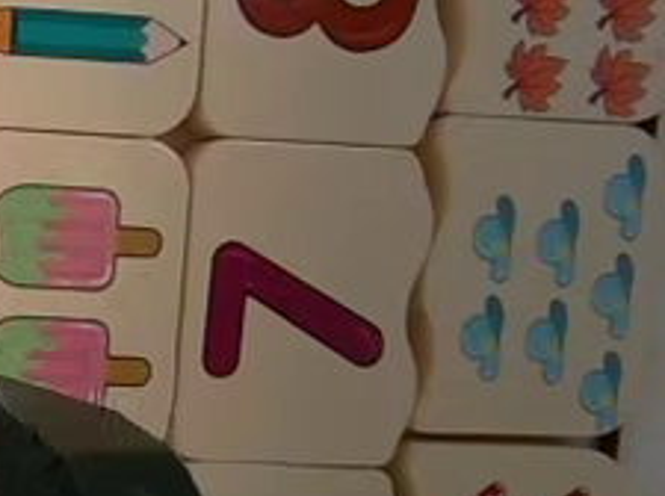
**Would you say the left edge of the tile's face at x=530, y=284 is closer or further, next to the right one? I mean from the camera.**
closer

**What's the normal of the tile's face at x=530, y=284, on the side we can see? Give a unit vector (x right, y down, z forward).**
x=0.56, y=0.07, z=-0.83

